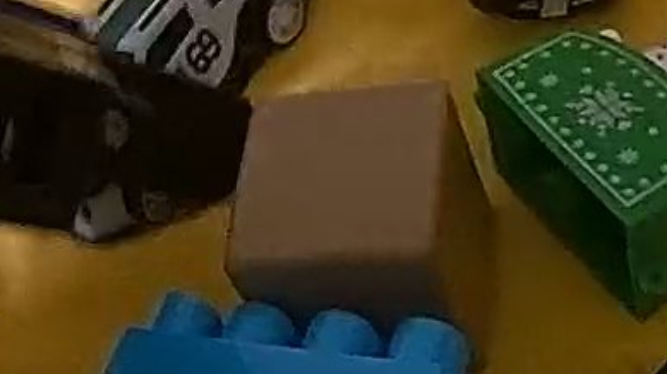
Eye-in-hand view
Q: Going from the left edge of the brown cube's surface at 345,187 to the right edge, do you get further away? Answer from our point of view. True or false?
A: False
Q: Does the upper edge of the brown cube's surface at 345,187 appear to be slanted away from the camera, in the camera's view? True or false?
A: True
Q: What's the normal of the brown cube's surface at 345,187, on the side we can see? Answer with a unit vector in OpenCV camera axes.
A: x=-0.33, y=-0.58, z=-0.75
